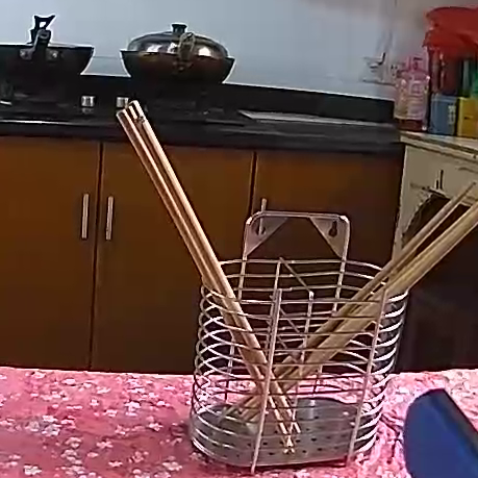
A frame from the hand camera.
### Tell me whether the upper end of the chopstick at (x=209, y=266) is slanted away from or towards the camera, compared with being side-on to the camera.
Towards

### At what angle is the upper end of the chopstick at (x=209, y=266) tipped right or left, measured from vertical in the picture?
27° left

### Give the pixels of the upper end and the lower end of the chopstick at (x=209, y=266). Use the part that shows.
(x=126, y=104) and (x=290, y=428)

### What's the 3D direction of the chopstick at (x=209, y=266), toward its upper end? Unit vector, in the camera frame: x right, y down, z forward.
(-0.44, -0.88, -0.16)

